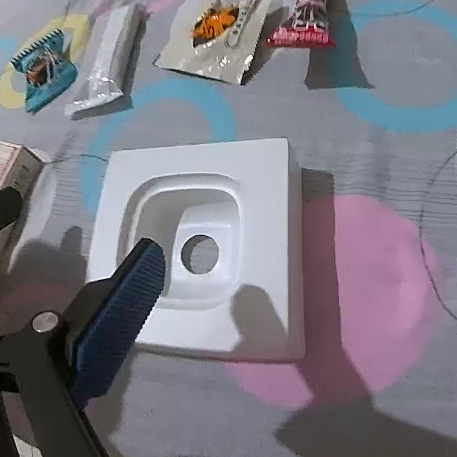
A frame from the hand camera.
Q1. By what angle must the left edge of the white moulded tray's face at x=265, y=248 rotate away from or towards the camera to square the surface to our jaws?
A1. Turn it towards the camera by 5 degrees.

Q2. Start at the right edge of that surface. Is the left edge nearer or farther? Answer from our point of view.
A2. Farther.

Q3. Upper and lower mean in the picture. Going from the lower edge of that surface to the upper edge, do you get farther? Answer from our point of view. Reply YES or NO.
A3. YES

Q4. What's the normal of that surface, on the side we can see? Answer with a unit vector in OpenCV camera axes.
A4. [-0.29, -0.33, -0.90]

